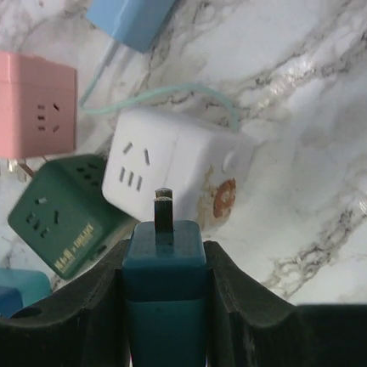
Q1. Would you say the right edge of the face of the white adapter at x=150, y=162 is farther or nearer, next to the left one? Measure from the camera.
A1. nearer

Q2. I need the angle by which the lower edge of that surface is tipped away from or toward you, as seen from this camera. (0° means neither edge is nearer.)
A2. 1 deg away from me

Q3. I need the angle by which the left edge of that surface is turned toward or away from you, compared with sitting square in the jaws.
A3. 27 deg away from me

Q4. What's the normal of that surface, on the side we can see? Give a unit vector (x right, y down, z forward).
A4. x=-0.46, y=0.06, z=-0.89

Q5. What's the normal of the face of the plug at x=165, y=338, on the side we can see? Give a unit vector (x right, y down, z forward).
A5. x=0.03, y=0.19, z=-0.98

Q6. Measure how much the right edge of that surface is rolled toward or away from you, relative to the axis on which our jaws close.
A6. 2 deg away from me

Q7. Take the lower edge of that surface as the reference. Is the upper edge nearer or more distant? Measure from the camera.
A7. nearer

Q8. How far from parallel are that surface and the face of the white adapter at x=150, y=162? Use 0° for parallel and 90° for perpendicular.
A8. 30 deg

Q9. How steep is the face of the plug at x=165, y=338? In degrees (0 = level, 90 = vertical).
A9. 18 deg

